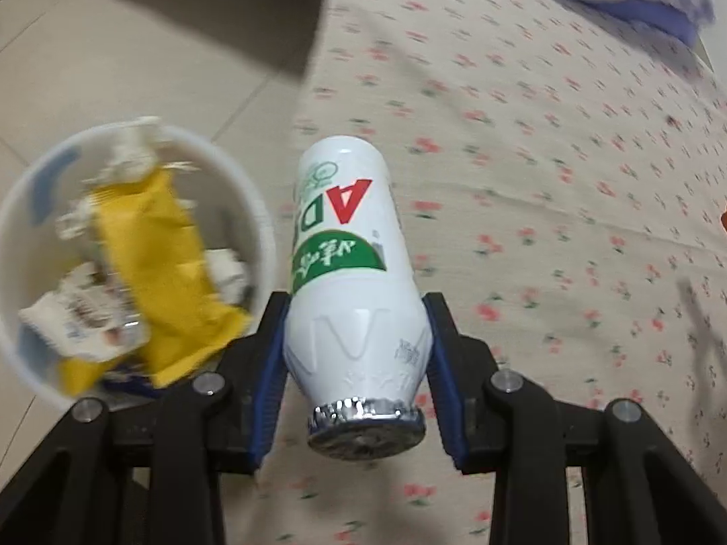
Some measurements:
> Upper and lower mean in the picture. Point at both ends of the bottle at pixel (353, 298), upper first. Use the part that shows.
(339, 136) and (368, 459)
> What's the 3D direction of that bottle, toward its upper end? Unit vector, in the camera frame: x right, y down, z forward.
[-0.09, -0.80, 0.59]
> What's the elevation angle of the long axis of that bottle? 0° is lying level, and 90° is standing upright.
19°
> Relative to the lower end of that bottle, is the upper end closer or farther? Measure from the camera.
Farther
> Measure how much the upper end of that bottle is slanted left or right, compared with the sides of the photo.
5° left
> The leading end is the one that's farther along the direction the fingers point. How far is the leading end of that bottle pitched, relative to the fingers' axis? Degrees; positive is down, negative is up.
-29
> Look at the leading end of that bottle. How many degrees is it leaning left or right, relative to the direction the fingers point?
5° left
